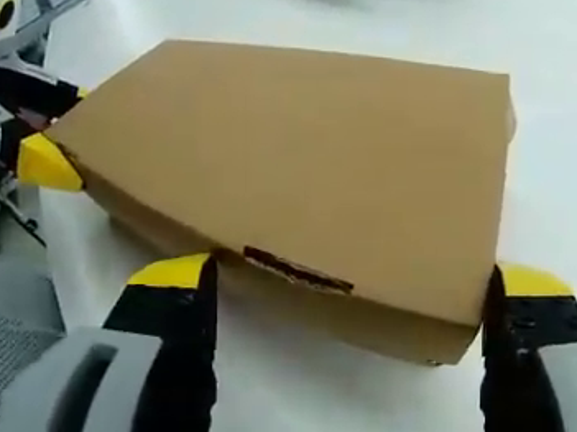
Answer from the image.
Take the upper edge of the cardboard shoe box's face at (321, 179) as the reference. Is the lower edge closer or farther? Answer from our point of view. closer
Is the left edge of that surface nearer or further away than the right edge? further away
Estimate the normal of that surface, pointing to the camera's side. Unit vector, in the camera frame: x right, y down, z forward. x=-0.23, y=-0.56, z=-0.80
